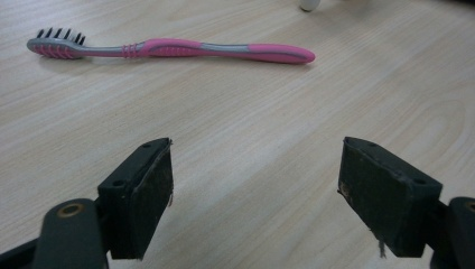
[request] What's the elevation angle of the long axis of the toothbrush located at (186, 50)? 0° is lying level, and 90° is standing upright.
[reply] 0 deg
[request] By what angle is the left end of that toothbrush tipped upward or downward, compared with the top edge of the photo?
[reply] up by 1 deg
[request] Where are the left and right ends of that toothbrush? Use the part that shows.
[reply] (27, 46) and (314, 53)
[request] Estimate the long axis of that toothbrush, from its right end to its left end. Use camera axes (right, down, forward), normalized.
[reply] x=-0.99, y=0.02, z=-0.14
